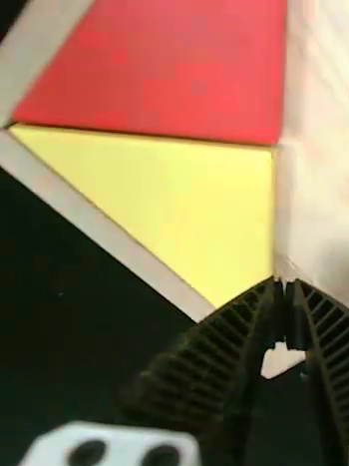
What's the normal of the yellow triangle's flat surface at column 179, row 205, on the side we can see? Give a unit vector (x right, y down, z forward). [-0.31, 0.51, -0.80]
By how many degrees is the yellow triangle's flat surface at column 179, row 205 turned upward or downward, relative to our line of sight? 29° down
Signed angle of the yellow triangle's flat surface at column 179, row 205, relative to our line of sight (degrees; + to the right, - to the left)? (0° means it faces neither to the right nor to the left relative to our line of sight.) -20
